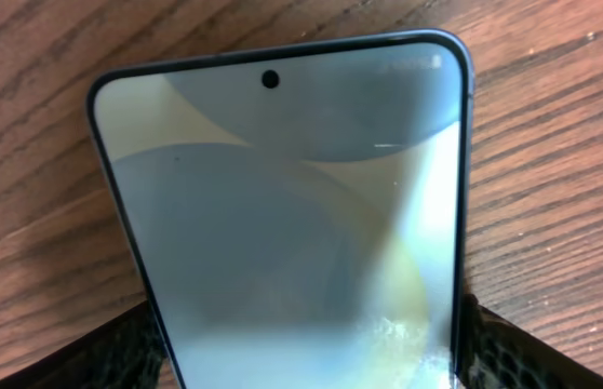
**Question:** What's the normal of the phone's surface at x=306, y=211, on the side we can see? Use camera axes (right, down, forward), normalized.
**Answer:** x=-0.06, y=0.34, z=-0.94

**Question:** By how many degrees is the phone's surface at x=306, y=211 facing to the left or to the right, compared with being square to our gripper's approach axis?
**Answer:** Left by 1 deg

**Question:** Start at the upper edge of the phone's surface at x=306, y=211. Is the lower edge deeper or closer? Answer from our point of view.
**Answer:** Deeper

